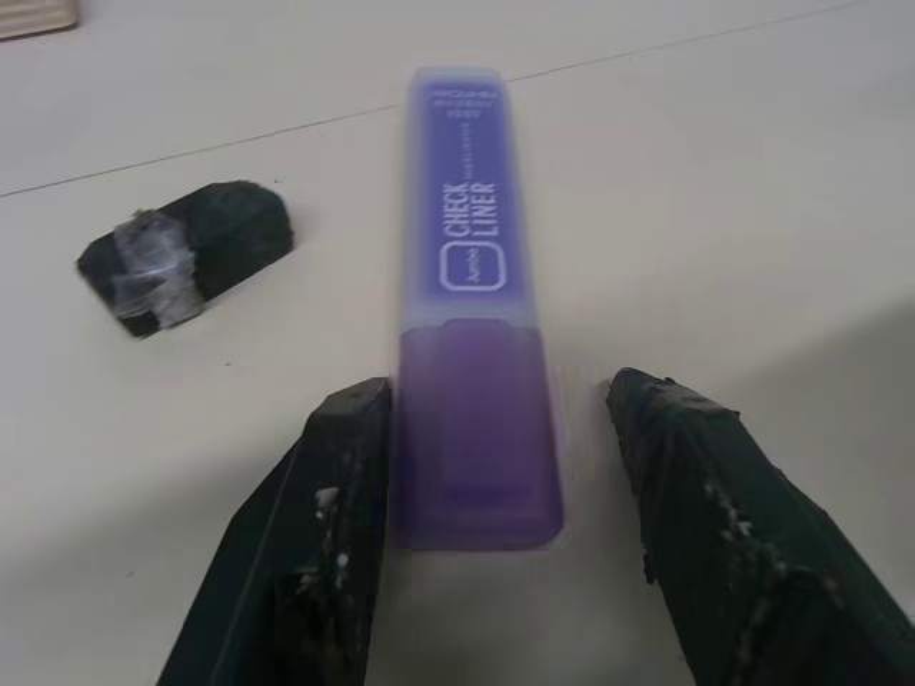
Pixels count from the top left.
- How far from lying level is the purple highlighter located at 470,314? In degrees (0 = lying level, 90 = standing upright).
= 0°
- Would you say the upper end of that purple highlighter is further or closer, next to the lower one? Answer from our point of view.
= further
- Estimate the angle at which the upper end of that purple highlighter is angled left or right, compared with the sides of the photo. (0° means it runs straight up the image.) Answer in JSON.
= {"direction": "left", "degrees": 5}
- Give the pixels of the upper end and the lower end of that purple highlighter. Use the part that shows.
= 450,68 and 490,550
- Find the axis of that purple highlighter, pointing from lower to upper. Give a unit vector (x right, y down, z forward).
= [-0.05, -0.84, 0.55]
